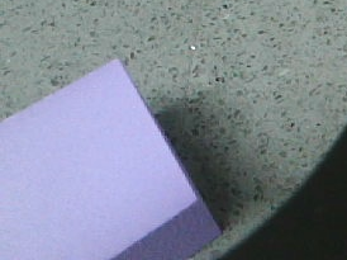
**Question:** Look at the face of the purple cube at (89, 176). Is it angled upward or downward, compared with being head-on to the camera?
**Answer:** upward

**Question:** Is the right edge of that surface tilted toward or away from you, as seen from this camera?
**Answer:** toward me

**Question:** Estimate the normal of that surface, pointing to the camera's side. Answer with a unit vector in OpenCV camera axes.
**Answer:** [-0.18, -0.29, -0.94]

